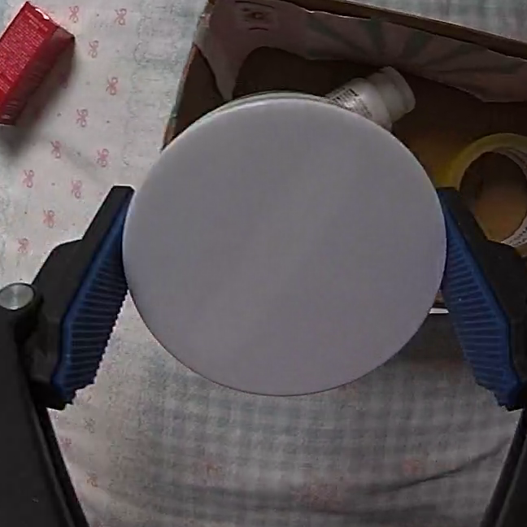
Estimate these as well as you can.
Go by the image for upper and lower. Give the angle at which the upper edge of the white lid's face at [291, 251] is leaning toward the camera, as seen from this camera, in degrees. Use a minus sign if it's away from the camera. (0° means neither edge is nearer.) 19
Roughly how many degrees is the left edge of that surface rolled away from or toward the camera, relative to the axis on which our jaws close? 1° toward
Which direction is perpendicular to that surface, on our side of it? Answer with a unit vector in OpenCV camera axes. [-0.01, 0.34, -0.94]
